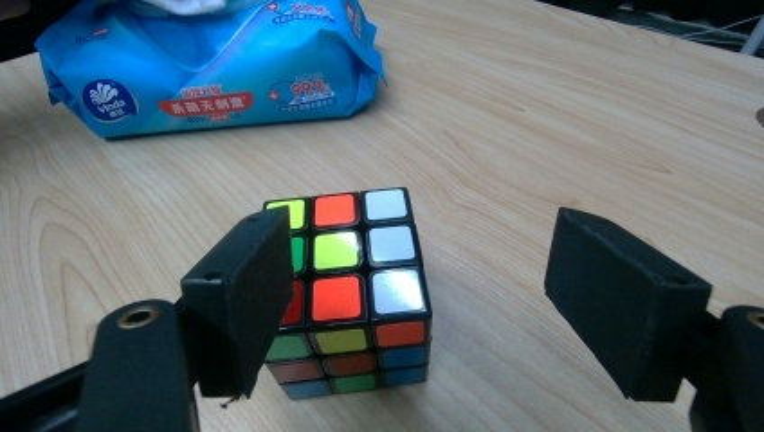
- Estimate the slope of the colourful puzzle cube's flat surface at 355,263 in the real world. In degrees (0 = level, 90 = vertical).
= 1°.
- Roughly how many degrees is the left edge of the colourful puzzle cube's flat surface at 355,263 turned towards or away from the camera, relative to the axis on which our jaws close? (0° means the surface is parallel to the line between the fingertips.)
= 4° away from the camera.
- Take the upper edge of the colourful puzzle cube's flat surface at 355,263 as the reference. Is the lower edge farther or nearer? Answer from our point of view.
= Nearer.
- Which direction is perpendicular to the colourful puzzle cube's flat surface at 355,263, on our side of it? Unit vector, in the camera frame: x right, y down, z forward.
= x=-0.06, y=-0.66, z=-0.75
